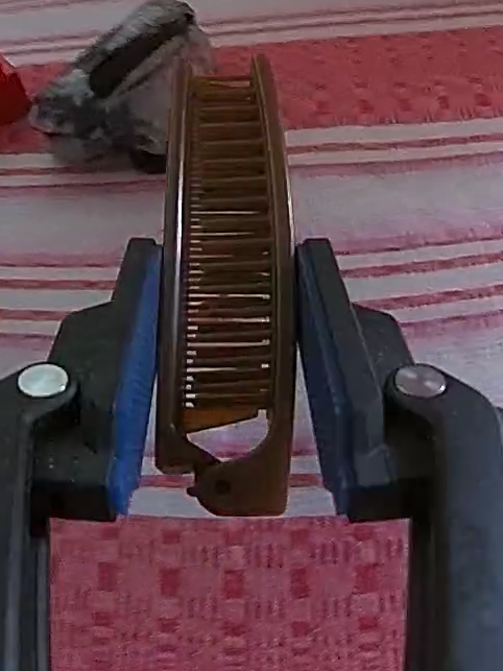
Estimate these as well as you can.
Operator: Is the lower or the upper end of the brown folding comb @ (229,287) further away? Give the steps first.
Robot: Ends: upper (234,55); lower (223,516)
Axis, lower to upper (right, down, forward): [0.00, -0.94, 0.35]
Result: upper
